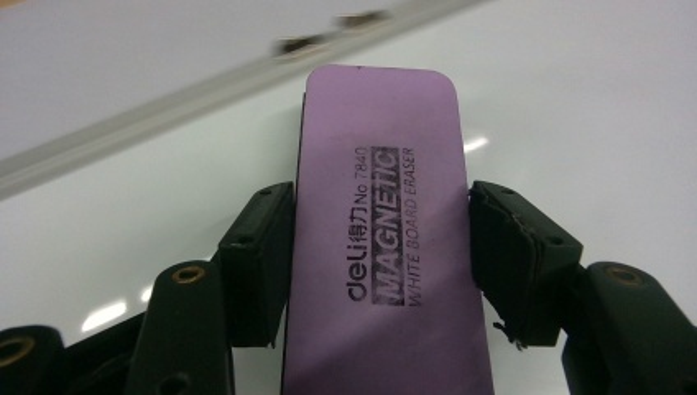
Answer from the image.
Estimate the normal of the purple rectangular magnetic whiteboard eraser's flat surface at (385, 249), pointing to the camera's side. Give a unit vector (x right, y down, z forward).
(0.05, -0.40, -0.91)
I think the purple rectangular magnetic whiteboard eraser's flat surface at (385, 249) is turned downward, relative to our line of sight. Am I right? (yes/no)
No.
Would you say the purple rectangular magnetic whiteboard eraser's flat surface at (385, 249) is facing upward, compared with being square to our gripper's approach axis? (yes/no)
Yes.
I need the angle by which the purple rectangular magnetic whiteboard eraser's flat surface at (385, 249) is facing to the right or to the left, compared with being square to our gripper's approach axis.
Right by 4 degrees.
